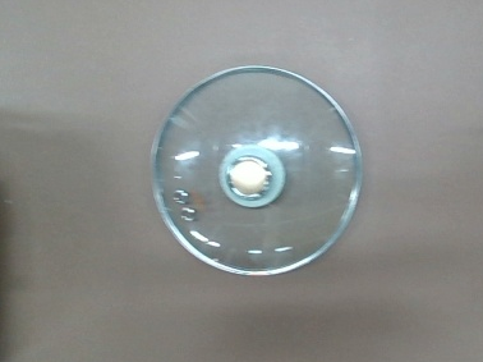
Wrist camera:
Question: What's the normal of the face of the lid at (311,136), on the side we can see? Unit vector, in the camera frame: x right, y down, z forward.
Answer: [-0.14, 0.07, -0.99]

